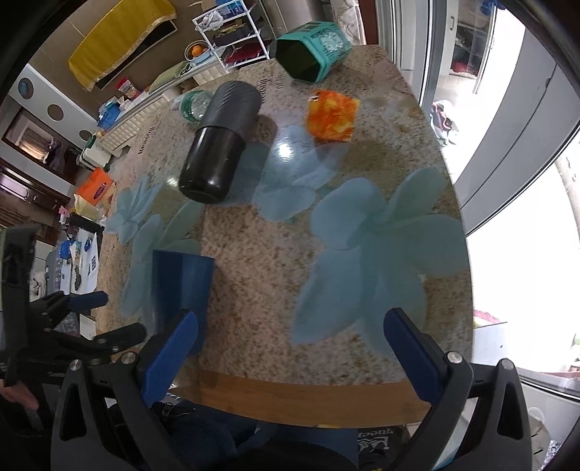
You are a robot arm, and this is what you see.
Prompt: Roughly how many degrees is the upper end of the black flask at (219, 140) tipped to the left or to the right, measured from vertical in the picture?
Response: To the right by 21°

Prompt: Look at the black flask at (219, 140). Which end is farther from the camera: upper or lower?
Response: The upper end

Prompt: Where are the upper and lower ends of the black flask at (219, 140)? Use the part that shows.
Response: (244, 82) and (199, 201)

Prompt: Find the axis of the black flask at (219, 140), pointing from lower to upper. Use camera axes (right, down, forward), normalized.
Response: (0.21, -0.97, 0.12)

